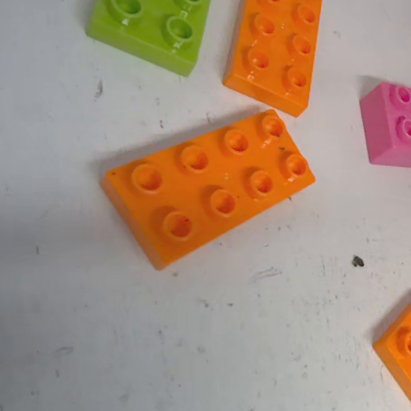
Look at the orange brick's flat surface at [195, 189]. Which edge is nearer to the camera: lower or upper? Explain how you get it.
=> Normal (right, down, forward): x=0.30, y=-0.27, z=-0.91
Result: lower
